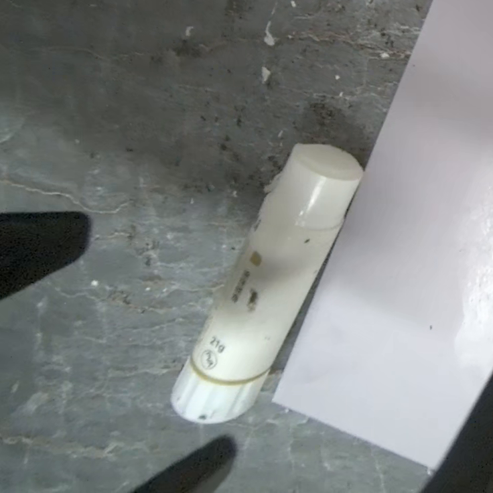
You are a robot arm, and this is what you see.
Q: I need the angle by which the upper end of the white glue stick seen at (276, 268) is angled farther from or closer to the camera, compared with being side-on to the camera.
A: closer by 34°
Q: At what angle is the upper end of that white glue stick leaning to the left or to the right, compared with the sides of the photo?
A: right by 27°
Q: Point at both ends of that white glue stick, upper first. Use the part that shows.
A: (336, 148) and (198, 422)
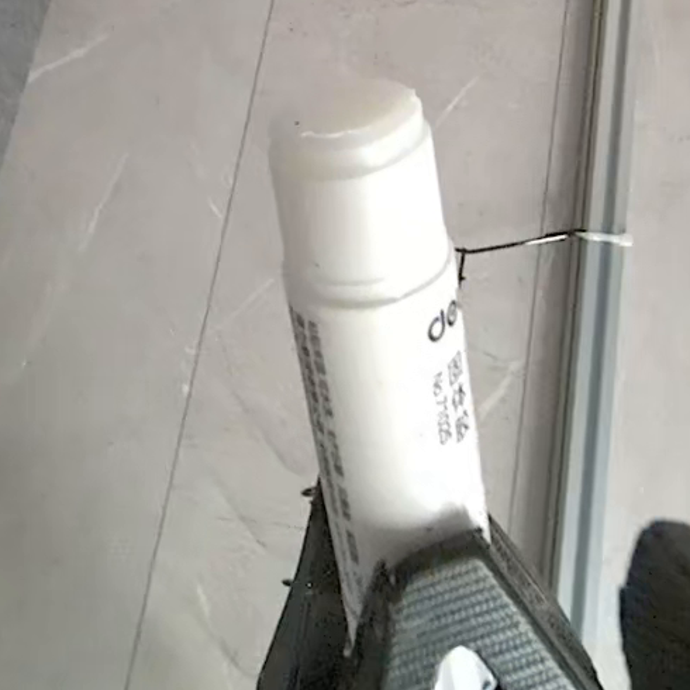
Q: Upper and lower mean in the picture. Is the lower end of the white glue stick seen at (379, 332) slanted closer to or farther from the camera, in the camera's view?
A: farther
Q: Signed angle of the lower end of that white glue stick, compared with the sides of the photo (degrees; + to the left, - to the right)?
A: -8
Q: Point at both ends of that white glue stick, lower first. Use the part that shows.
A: (420, 619) and (344, 83)
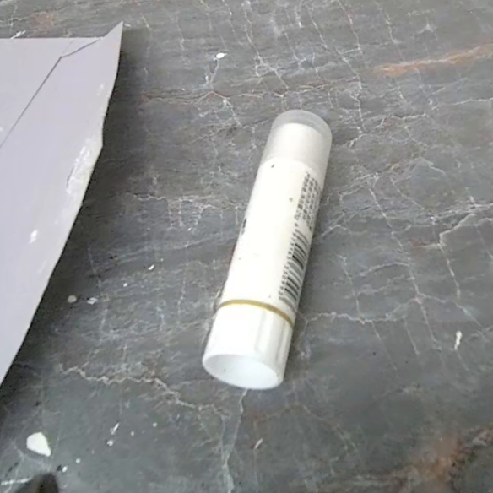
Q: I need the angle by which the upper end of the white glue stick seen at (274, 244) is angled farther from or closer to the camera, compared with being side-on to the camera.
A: farther by 33°
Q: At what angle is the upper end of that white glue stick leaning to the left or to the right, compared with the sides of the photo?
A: right by 14°
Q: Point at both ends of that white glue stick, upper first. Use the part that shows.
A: (307, 111) and (238, 387)
